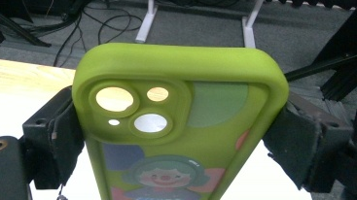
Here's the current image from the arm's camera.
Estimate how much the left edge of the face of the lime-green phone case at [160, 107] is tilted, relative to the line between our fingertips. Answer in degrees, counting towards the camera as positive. 0
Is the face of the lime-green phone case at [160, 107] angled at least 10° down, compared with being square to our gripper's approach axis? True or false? True.
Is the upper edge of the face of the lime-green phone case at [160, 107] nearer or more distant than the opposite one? Nearer.
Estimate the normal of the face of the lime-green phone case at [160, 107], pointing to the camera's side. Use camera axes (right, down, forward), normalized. [0.10, 0.66, -0.74]
